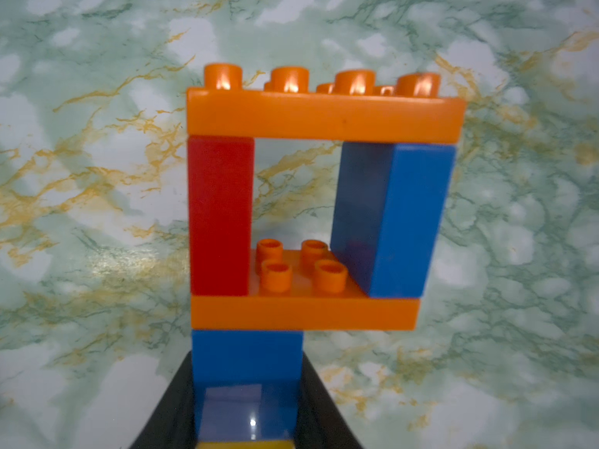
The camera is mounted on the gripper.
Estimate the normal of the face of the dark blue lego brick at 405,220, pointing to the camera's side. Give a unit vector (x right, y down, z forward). [0.24, 0.27, -0.93]
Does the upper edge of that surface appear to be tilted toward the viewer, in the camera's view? Yes.
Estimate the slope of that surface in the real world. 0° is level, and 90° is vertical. 17°.
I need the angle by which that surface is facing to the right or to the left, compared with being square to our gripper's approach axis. To the right by 1°.
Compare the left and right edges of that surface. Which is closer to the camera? The left edge.
